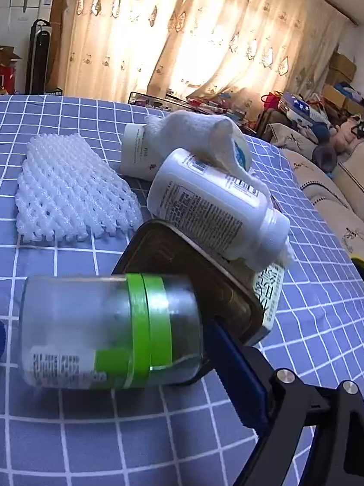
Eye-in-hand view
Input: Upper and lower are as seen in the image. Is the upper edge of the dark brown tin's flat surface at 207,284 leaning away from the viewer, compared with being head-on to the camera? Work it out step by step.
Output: Normal (right, down, forward): (-0.39, 0.15, -0.91)
Result: No.
